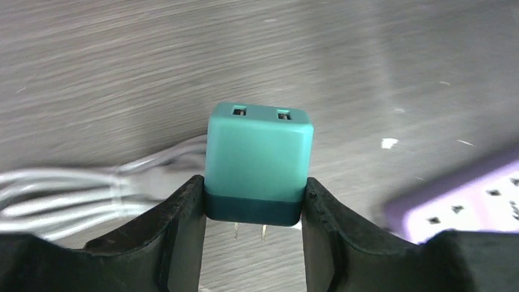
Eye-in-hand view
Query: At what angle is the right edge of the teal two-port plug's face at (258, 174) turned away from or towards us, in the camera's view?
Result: 0 degrees
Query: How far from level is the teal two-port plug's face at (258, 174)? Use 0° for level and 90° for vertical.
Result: 22 degrees
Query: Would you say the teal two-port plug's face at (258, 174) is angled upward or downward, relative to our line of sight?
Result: downward
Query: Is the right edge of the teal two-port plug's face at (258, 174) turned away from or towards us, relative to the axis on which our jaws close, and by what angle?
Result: 0 degrees
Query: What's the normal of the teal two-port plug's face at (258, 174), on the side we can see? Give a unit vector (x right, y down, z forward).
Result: (0.01, 0.34, -0.94)
